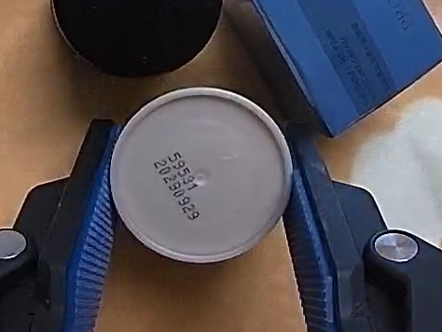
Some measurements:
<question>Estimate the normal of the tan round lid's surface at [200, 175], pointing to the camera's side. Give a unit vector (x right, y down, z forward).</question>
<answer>(0.02, 0.15, -0.99)</answer>
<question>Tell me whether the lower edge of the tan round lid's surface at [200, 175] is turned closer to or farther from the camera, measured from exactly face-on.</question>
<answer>Farther.</answer>
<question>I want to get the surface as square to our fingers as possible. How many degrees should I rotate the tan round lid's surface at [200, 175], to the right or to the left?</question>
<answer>Turn it 2° right.</answer>
